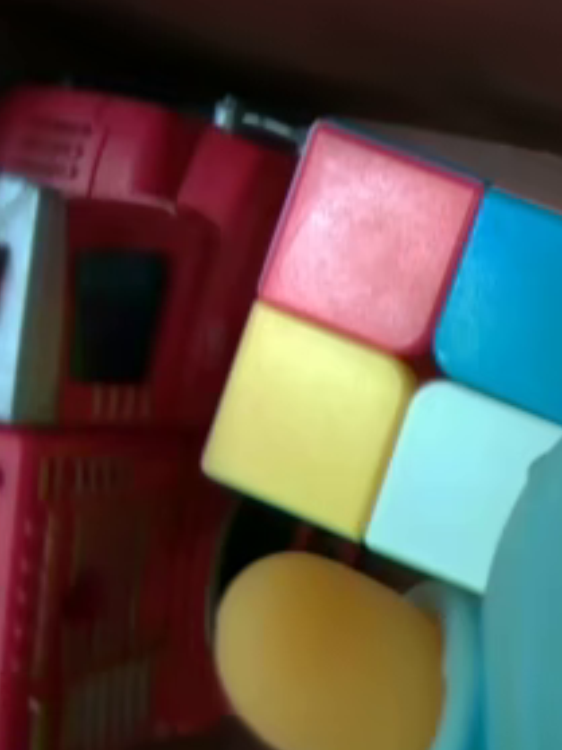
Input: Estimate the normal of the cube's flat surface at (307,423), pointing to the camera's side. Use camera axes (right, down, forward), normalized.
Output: [-0.51, -0.03, -0.86]
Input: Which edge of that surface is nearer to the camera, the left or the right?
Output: right
